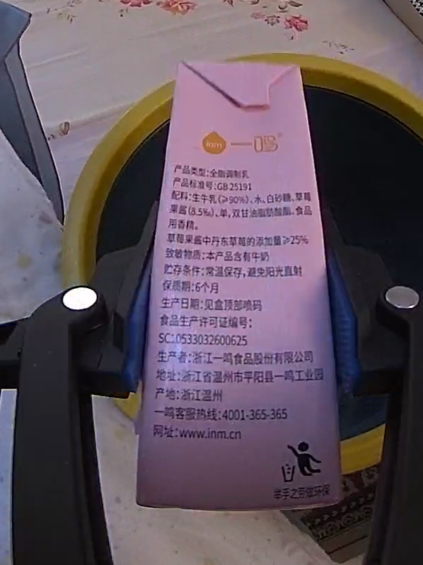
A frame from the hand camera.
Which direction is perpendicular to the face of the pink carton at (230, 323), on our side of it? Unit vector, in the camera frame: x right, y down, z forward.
[-0.06, -0.27, -0.96]
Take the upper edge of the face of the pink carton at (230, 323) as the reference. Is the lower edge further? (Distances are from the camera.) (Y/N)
N
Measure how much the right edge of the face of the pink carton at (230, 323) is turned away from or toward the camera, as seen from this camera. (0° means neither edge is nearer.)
1 degree toward the camera
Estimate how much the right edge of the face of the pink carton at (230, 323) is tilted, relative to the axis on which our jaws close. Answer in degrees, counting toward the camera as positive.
1
